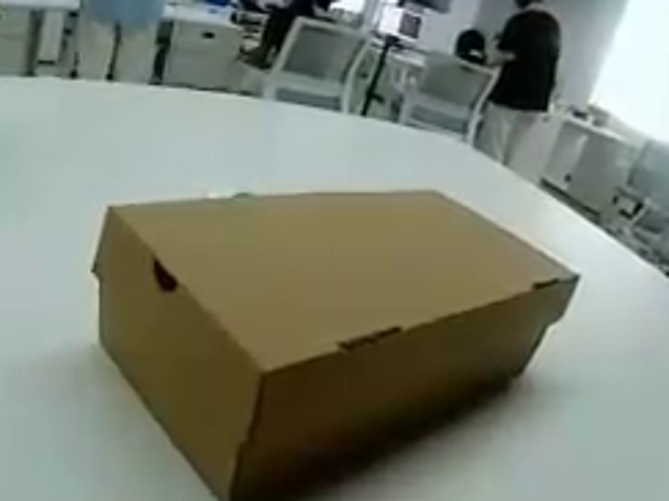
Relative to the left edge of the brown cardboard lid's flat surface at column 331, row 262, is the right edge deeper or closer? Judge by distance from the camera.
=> deeper
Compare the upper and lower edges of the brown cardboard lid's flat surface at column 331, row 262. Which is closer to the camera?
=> the lower edge
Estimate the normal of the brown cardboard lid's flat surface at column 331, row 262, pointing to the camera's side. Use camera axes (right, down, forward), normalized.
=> x=0.26, y=-0.88, z=-0.40
